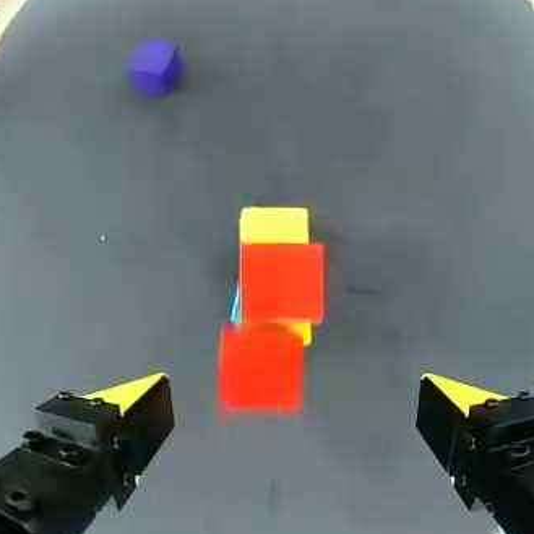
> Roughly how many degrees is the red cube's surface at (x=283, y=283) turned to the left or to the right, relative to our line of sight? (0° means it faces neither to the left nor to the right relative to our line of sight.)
To the right by 4 degrees.
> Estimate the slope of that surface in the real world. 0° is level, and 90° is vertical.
4 degrees.
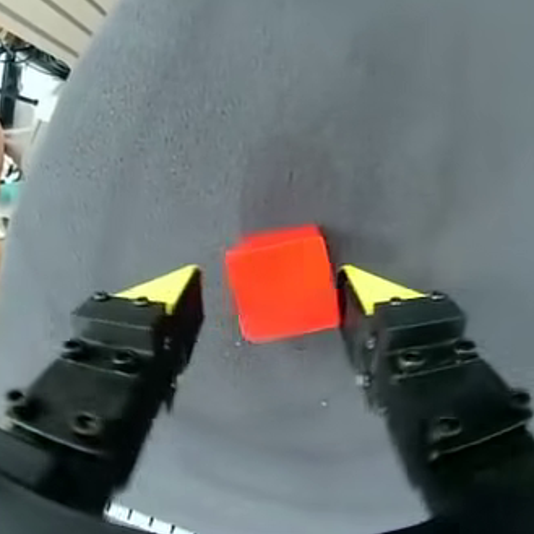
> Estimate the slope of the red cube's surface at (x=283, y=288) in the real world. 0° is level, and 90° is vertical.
3 degrees.
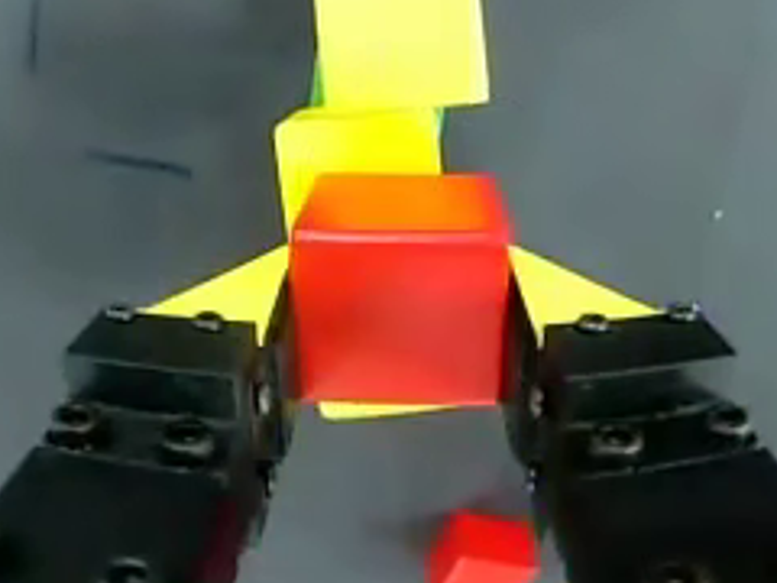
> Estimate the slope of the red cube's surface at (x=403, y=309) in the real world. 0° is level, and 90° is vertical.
8 degrees.
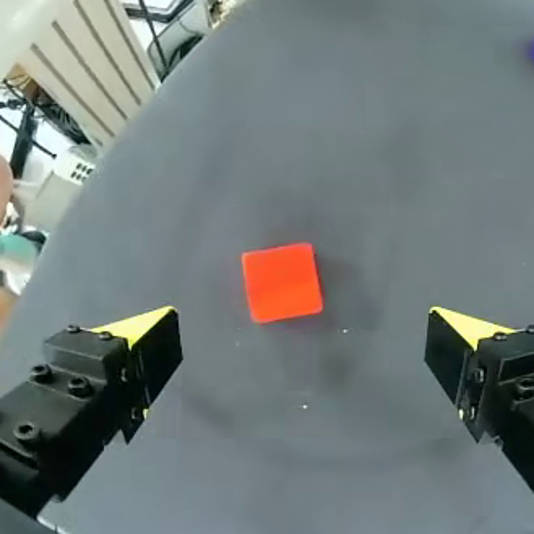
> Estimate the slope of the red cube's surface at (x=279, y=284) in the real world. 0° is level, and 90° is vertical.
0 degrees.
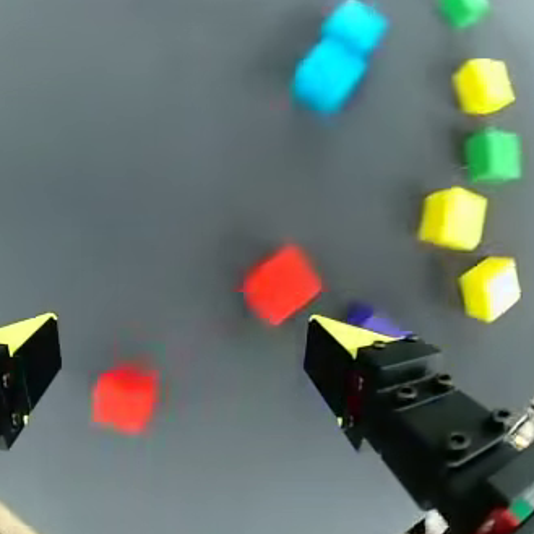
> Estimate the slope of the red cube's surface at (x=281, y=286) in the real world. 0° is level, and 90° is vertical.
1 degree.
